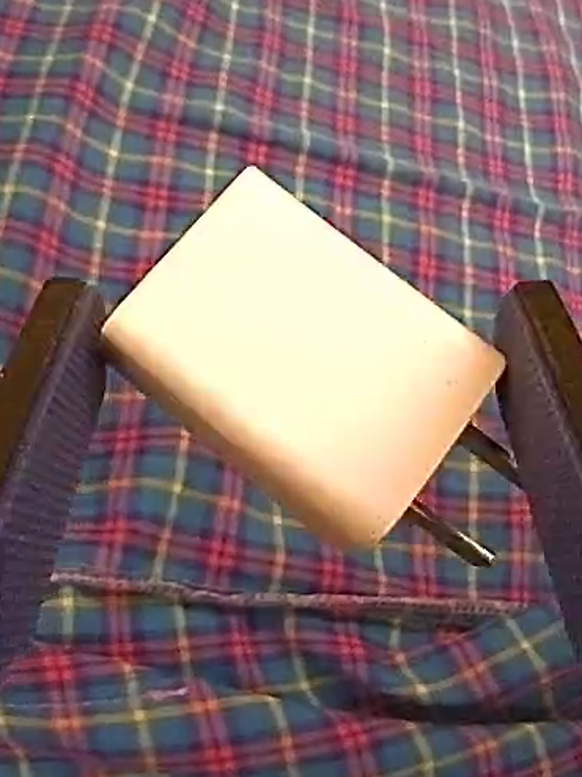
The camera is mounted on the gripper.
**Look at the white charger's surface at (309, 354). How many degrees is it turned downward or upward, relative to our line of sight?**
13° upward

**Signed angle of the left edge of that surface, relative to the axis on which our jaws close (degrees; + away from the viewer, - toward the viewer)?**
-6

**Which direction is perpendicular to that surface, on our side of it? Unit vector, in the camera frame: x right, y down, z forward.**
x=0.12, y=-0.19, z=-0.97

